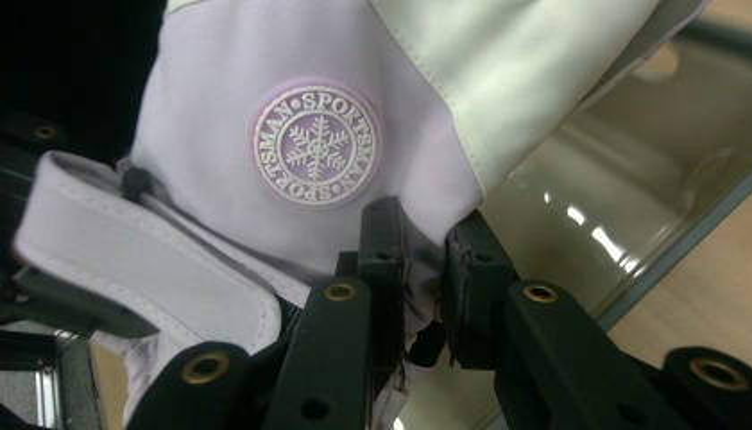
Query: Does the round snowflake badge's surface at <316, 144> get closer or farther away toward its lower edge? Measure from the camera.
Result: Farther away
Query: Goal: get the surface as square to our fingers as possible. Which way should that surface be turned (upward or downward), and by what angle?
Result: Turn it up by 3°
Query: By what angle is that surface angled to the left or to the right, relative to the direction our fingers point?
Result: Right by 2°
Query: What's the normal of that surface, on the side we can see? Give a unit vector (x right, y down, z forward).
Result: x=0.02, y=0.36, z=-0.93
